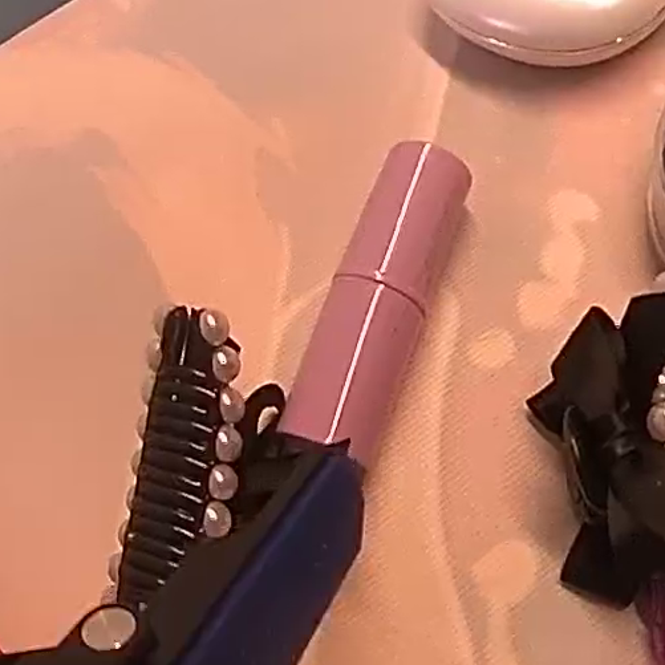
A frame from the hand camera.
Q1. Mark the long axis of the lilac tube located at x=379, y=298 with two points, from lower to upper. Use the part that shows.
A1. x=327, y=452 and x=438, y=146

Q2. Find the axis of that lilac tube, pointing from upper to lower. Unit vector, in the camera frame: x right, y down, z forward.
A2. x=-0.35, y=0.89, z=-0.29

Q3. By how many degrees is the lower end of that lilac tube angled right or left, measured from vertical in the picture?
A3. Left by 20°.

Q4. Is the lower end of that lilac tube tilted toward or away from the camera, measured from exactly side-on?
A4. Toward.

